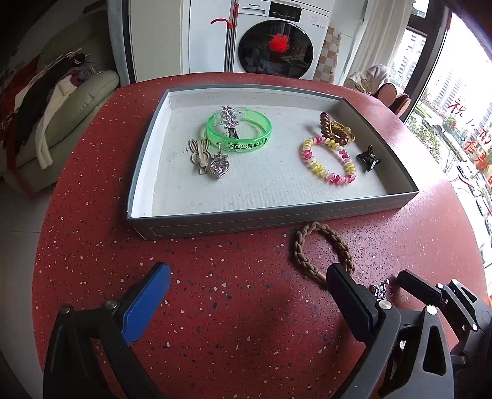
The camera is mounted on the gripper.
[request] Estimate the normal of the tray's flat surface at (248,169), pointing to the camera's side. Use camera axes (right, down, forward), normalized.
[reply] (0.09, -0.57, -0.82)
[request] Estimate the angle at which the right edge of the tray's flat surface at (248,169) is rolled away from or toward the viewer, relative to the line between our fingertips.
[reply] away from the viewer by 5°
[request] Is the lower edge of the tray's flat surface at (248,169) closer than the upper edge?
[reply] yes
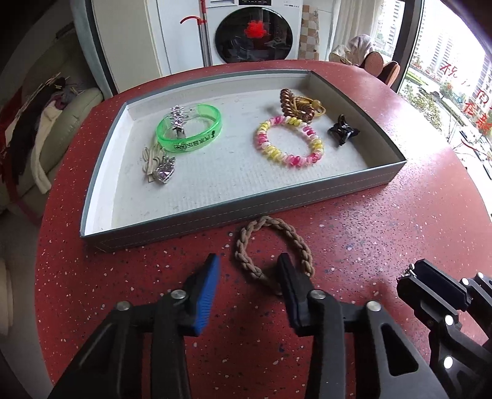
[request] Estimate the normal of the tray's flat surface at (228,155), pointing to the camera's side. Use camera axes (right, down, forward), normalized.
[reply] (-0.03, -0.53, -0.85)
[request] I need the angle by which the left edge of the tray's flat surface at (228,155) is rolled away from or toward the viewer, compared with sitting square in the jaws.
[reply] away from the viewer by 2°
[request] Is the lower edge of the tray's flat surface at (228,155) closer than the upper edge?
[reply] yes
